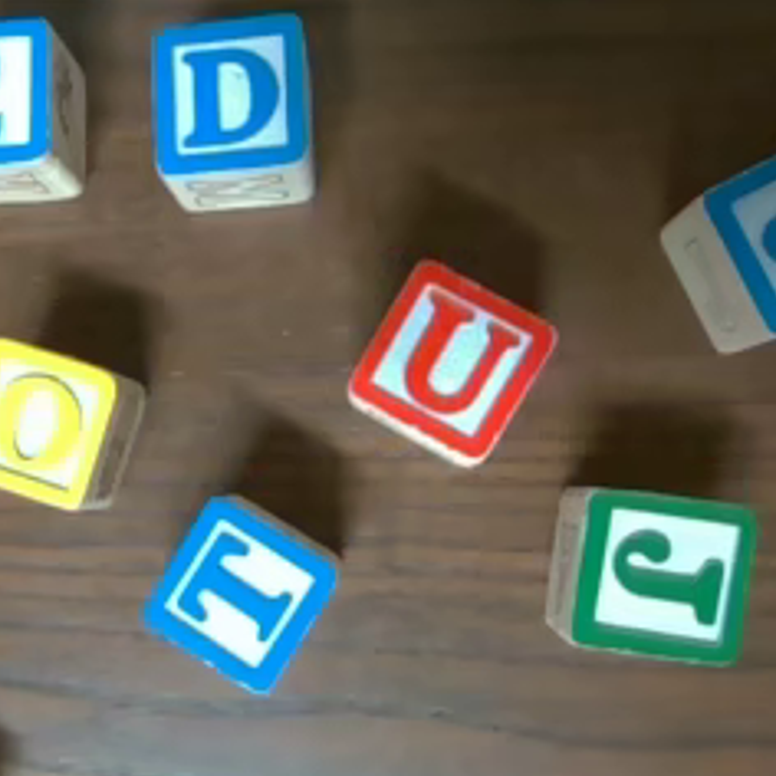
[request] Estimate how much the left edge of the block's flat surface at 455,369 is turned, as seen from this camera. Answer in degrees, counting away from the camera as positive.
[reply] -4
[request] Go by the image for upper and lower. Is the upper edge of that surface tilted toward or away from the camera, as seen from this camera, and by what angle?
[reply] 5° away
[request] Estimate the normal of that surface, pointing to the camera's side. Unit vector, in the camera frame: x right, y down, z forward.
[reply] x=0.02, y=-0.08, z=-1.00
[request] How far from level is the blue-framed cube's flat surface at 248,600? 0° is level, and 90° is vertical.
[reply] 0°
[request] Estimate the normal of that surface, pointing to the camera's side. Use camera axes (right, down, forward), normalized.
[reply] x=0.02, y=-0.08, z=-1.00
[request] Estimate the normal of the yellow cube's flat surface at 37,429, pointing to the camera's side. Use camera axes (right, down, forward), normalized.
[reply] x=0.02, y=-0.06, z=-1.00
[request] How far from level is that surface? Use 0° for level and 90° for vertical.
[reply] 2°
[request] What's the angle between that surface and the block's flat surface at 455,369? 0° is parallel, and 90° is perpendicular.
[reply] 1°
